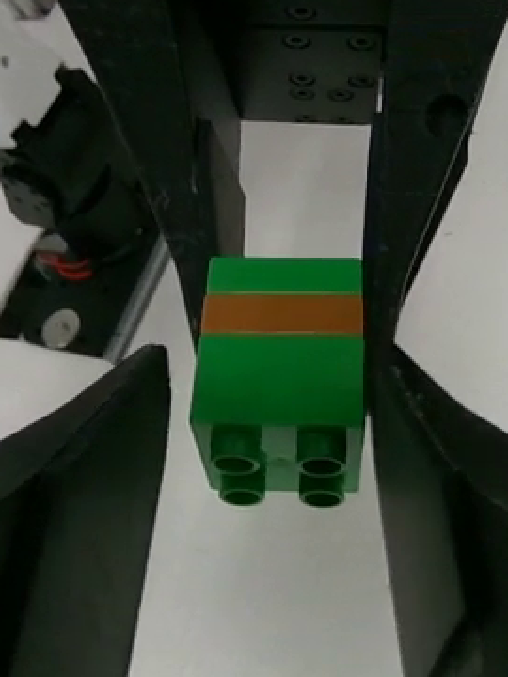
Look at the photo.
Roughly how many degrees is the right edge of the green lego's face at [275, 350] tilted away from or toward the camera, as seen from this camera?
4° toward the camera.
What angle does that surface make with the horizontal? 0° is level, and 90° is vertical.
17°.
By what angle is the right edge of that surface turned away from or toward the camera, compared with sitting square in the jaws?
1° toward the camera.
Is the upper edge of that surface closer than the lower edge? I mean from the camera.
No.
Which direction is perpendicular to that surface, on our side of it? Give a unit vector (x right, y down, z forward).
(-0.08, -0.55, -0.83)
